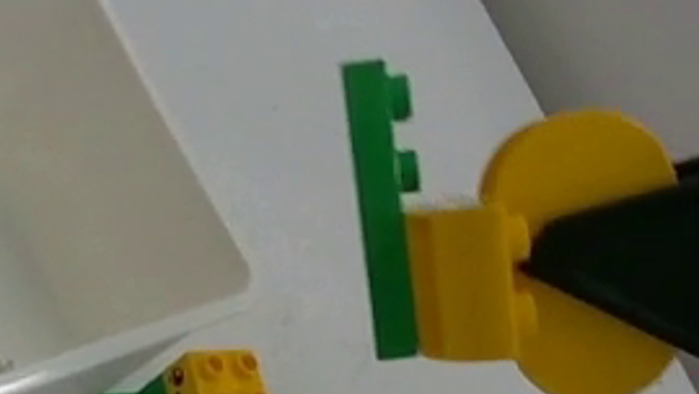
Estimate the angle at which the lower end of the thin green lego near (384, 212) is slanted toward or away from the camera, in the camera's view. toward the camera by 7°
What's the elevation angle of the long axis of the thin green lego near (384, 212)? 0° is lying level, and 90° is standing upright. 23°
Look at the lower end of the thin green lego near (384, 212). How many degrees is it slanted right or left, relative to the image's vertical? right by 5°
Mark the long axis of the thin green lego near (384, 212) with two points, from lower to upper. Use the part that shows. (396, 358) and (371, 60)
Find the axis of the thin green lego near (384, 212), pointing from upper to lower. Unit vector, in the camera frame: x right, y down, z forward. x=0.08, y=0.99, z=-0.13
